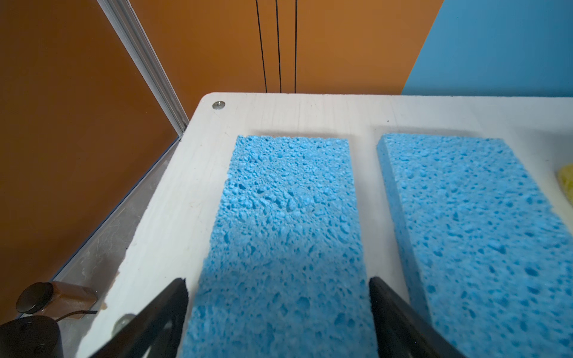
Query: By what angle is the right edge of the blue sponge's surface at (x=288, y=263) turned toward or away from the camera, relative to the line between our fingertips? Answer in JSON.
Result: {"direction": "toward", "degrees": 2}
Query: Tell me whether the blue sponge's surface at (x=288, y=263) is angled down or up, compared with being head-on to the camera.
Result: up
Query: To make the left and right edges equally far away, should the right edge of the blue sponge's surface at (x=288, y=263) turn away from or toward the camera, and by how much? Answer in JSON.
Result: {"turn": "none", "degrees": 0}
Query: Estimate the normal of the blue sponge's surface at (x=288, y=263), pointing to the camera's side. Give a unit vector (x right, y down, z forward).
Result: (-0.01, -0.59, -0.81)
